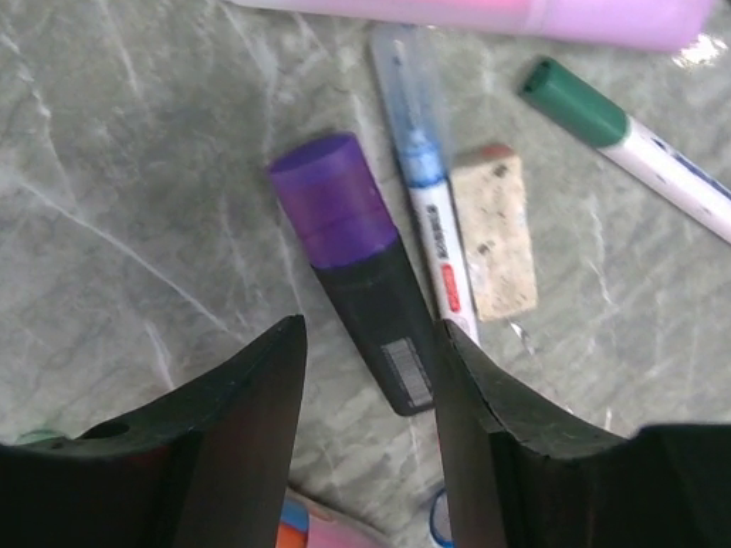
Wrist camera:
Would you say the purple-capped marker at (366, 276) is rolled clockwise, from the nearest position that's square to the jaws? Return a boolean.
False
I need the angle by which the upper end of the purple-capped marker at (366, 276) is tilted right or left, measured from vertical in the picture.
Left by 25 degrees
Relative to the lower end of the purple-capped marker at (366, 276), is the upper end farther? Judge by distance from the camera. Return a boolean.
False
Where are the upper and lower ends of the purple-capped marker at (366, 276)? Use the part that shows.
(304, 144) and (429, 408)
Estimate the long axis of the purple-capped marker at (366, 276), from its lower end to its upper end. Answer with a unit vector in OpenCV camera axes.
[-0.36, -0.75, -0.56]
